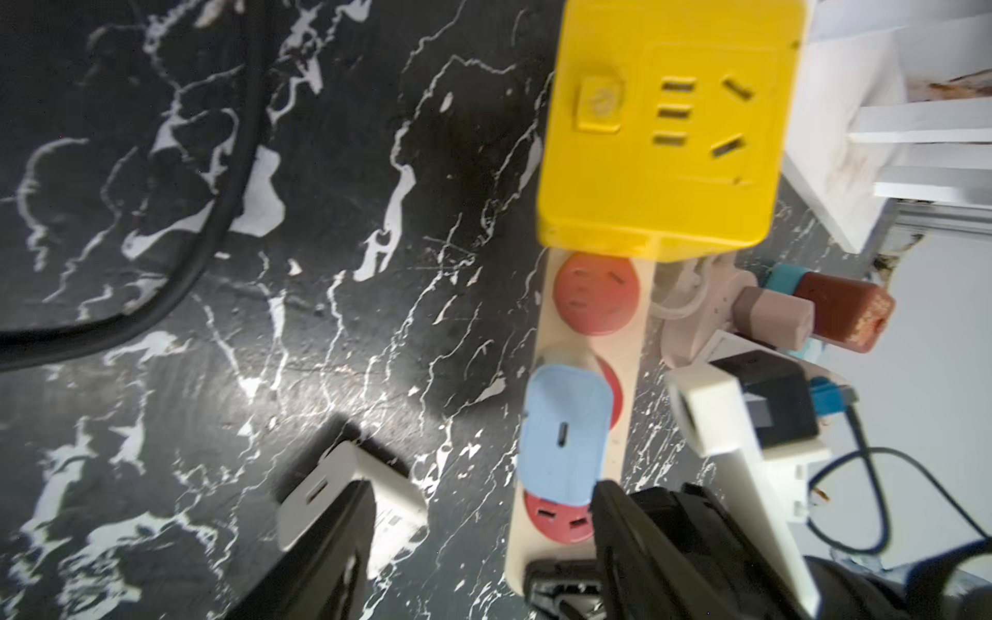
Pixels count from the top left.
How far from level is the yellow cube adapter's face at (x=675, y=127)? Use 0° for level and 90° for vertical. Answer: 42°
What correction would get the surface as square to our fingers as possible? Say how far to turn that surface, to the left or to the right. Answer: turn it 8° to the right
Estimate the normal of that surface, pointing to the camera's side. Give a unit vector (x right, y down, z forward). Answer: (-0.10, 0.09, -0.99)
